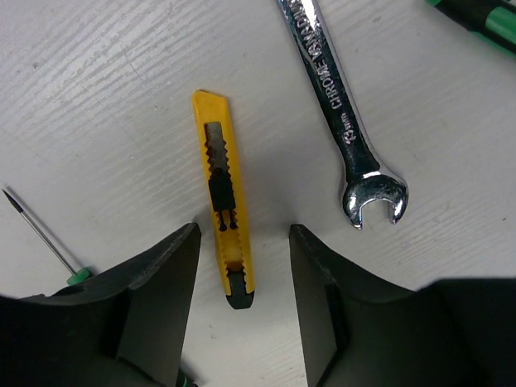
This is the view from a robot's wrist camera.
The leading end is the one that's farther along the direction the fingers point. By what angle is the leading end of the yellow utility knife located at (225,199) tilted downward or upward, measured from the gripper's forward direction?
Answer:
61 degrees up.
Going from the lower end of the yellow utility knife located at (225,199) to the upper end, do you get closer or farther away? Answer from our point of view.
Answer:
Closer.
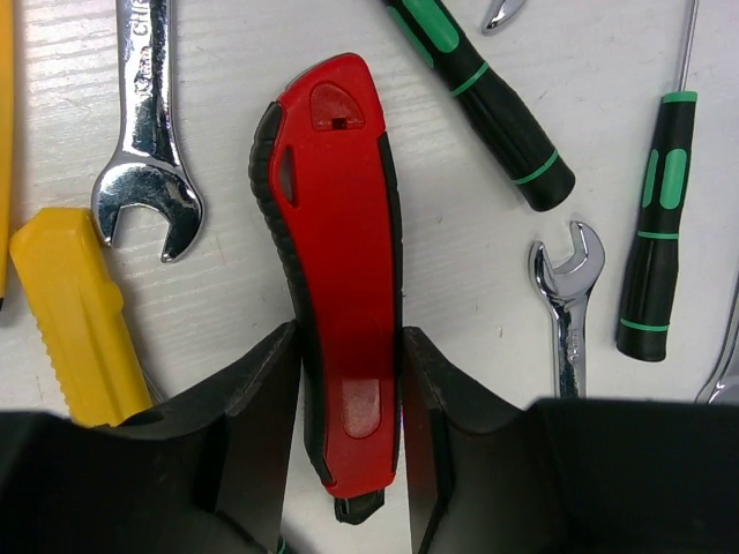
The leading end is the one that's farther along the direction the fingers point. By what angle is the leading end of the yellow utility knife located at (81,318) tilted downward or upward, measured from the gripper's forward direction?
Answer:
55 degrees up.
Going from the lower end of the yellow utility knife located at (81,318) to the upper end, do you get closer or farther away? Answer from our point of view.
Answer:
Closer.
